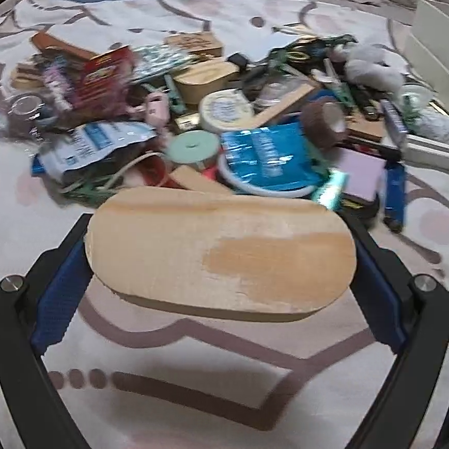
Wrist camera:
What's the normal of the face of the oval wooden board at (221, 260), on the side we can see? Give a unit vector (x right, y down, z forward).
x=0.00, y=-0.34, z=-0.94
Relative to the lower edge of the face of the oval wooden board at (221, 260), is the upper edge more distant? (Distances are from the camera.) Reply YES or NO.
YES
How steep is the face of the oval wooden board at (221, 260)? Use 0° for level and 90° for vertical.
17 degrees
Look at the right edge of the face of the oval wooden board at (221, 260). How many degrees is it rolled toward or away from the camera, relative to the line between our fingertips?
3 degrees toward
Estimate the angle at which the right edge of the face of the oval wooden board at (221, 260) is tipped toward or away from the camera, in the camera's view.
1 degree toward
